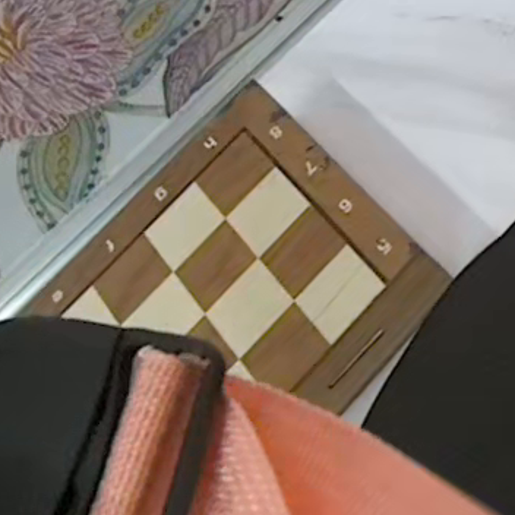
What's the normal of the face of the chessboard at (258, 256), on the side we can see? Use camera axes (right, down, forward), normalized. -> x=-0.57, y=-0.42, z=-0.70
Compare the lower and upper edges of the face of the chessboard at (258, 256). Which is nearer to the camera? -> Lower
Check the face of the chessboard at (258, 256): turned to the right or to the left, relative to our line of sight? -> Left
